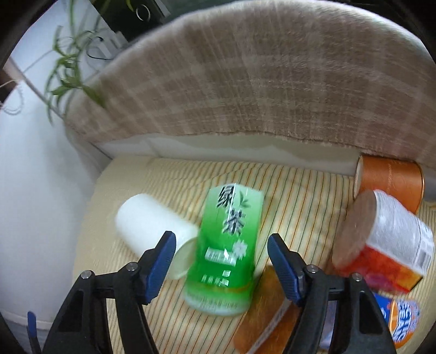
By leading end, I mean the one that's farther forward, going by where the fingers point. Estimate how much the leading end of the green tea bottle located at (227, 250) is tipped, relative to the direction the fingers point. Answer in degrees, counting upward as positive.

50

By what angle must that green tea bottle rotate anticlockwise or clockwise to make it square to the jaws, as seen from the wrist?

turn it anticlockwise by 16°

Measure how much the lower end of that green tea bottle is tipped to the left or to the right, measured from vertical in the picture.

to the left by 12°

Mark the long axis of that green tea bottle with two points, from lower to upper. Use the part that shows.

(212, 314) and (240, 184)

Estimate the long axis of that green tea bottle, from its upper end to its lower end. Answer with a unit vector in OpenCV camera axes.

[-0.22, 0.85, -0.47]

